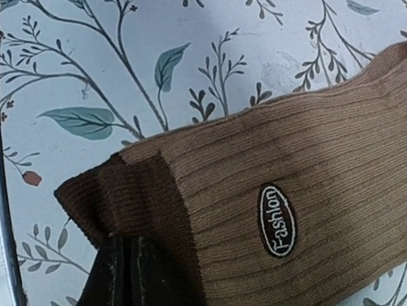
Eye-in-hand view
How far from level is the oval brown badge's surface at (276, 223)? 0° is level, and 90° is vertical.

4°

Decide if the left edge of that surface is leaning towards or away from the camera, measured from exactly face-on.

towards

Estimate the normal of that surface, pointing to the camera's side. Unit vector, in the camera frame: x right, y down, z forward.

[0.10, -0.24, -0.97]

